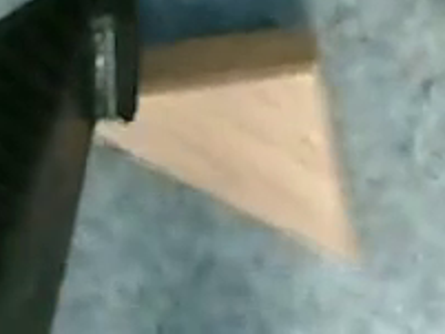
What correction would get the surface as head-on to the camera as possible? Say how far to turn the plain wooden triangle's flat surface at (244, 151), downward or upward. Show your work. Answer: Normal (right, down, forward): x=-0.02, y=0.78, z=-0.62
Result: turn it upward by 51 degrees
